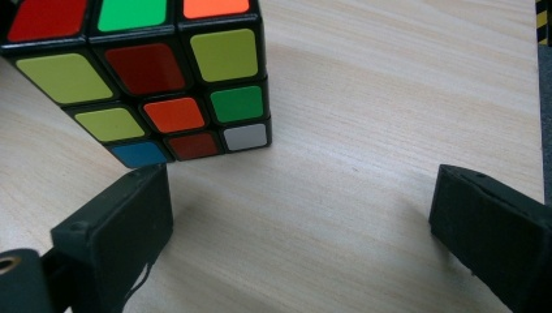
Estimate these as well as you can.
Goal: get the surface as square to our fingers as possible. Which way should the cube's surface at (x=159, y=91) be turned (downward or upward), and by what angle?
Turn it 43 degrees up.

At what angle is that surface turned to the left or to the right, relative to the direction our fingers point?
14 degrees right.

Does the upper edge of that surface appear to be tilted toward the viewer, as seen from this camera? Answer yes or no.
Yes.

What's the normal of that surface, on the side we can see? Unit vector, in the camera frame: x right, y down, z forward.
x=0.18, y=0.86, z=-0.48

